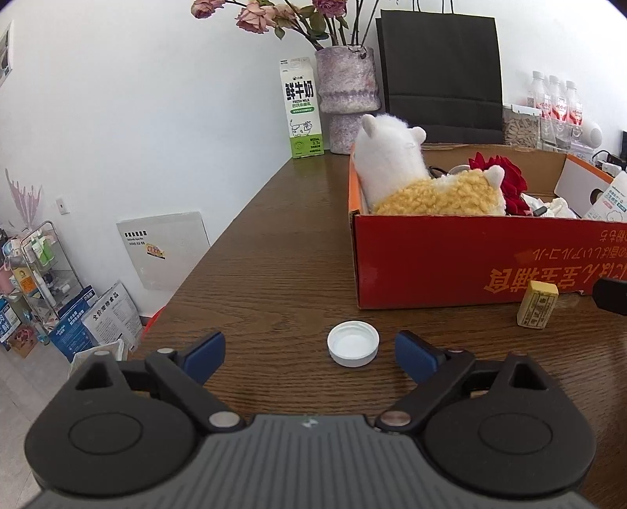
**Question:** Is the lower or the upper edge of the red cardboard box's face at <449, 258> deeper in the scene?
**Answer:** The lower edge.

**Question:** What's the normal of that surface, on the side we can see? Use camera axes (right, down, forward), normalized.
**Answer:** x=-0.15, y=0.58, z=-0.80

